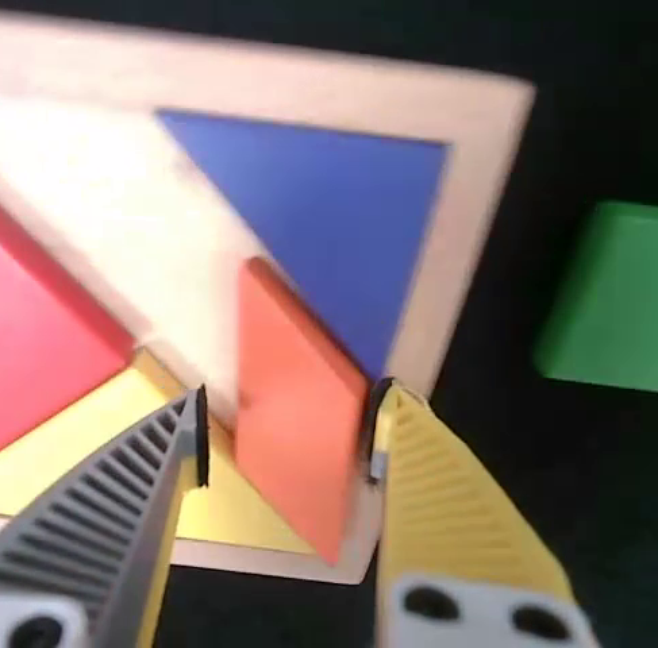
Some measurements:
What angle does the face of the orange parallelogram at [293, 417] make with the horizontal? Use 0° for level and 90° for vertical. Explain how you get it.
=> Normal (right, down, forward): (-0.20, 0.50, -0.84)
Up: (0.08, 0.51, -0.86)
Result: 16°
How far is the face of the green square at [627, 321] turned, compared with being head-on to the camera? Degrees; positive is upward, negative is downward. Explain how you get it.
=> Normal (right, down, forward): (0.05, 0.53, -0.85)
Result: -35
